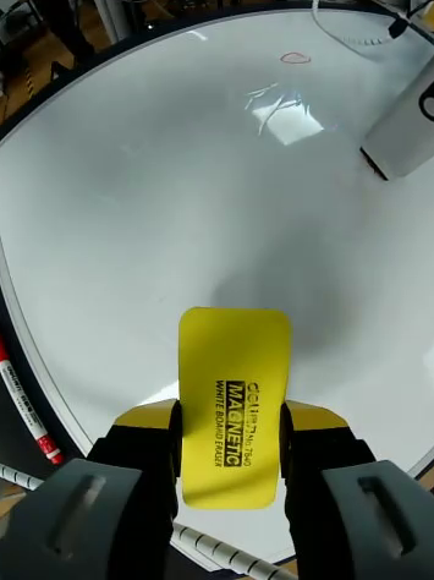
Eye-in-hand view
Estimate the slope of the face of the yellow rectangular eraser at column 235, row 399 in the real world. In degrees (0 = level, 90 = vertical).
3 deg
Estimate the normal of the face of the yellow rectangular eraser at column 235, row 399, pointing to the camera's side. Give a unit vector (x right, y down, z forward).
x=-0.03, y=-0.15, z=-0.99
